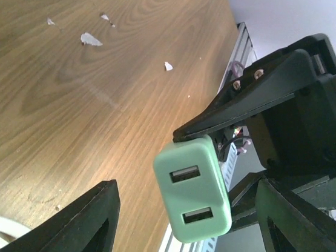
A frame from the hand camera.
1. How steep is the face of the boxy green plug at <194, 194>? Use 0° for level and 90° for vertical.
61°
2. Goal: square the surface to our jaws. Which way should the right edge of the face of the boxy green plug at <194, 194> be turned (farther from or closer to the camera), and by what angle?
turn it farther from the camera by 3°
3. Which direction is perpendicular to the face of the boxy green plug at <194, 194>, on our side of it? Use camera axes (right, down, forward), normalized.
x=-0.13, y=0.07, z=-0.99
